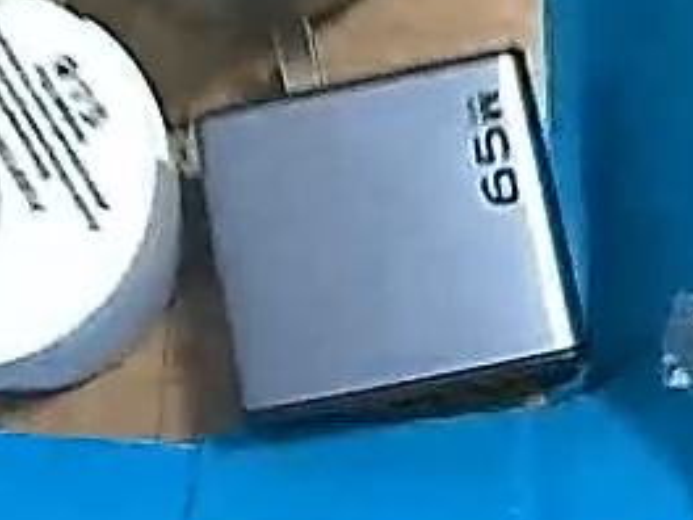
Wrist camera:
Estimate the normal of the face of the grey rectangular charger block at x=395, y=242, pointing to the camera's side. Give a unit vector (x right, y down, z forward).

x=-0.06, y=-0.14, z=-0.99

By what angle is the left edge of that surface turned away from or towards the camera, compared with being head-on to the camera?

away from the camera by 2 degrees

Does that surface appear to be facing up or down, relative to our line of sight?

up

